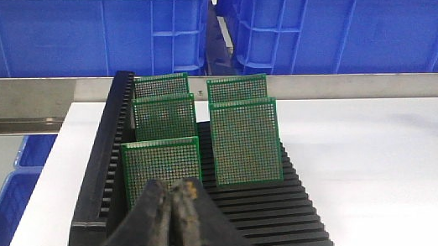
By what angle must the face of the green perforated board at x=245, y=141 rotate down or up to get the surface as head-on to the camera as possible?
turn it up by 7 deg
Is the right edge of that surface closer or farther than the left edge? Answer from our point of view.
farther
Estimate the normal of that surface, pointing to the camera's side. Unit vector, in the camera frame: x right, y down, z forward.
(0.13, 0.08, -0.99)
